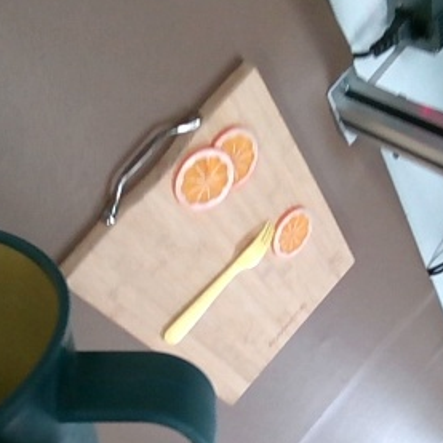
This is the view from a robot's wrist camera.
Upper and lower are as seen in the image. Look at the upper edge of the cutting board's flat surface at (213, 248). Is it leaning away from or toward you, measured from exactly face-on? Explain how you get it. Normal (right, down, forward): x=0.62, y=0.42, z=-0.66
Result: toward me
